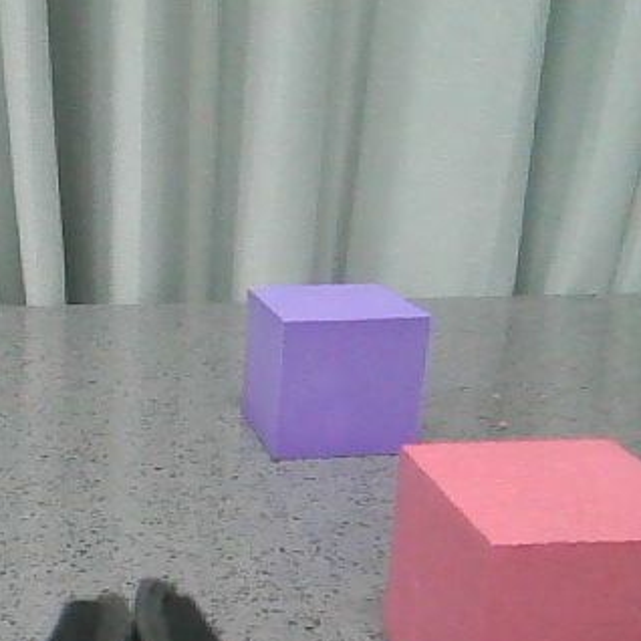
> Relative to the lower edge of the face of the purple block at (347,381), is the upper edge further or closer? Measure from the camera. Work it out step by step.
Normal (right, down, forward): x=0.29, y=0.26, z=-0.92
Result: closer
